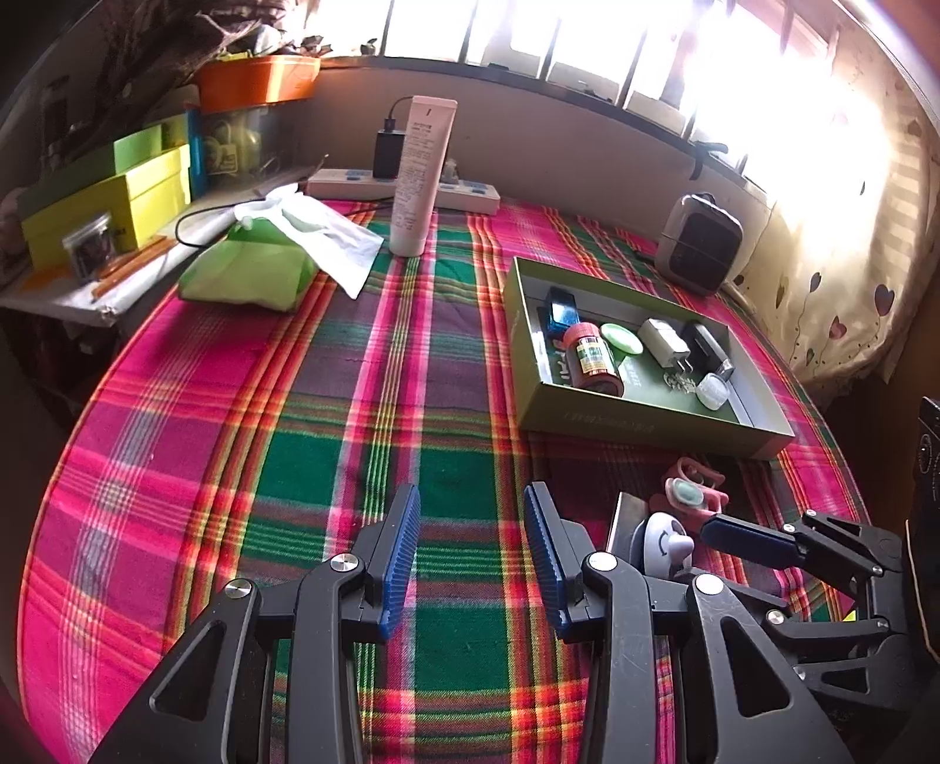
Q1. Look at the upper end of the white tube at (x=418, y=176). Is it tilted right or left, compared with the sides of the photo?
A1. right

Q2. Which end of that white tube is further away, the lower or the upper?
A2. lower

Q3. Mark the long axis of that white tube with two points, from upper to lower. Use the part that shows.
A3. (x=435, y=97) and (x=404, y=256)

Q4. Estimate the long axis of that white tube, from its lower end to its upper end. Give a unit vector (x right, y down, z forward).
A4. x=0.22, y=-0.74, z=-0.63

